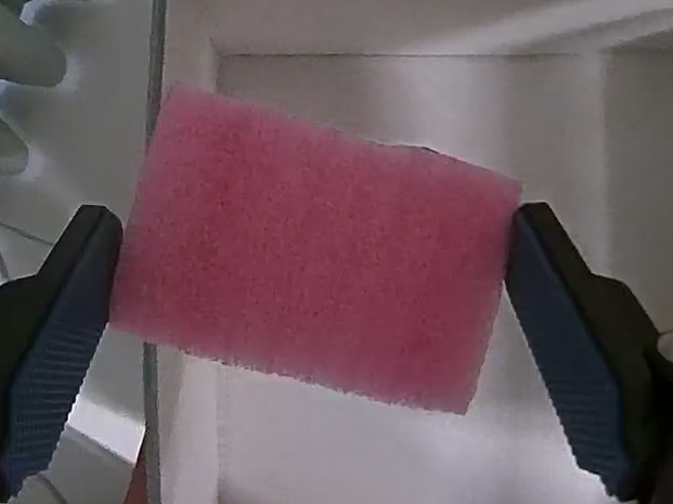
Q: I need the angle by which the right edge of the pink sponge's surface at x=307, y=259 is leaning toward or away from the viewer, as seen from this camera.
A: 4° away
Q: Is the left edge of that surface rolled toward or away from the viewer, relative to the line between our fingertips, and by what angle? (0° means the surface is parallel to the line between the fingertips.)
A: 4° toward
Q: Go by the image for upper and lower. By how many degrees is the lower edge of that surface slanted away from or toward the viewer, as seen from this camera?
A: 5° away
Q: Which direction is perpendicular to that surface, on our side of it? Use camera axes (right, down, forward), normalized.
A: (0.12, 0.08, -0.99)
